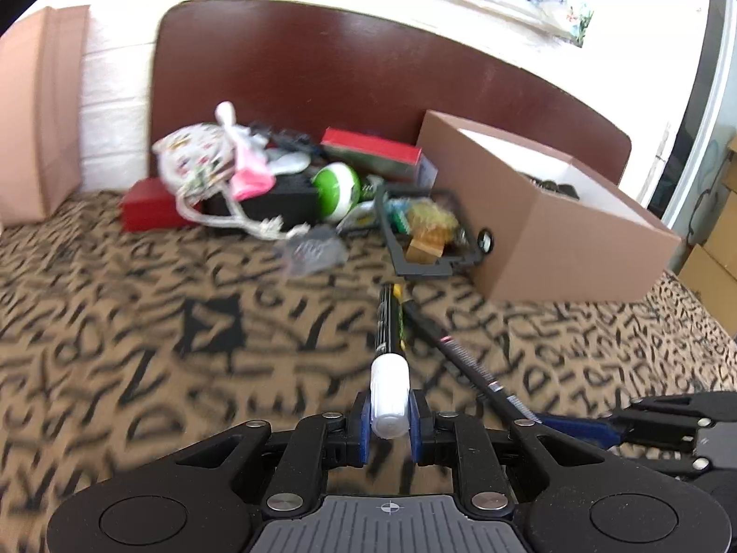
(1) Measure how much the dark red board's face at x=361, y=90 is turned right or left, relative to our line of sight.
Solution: Right by 14 degrees.
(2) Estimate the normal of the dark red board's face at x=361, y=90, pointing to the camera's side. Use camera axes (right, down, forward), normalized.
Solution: x=0.26, y=0.54, z=-0.80
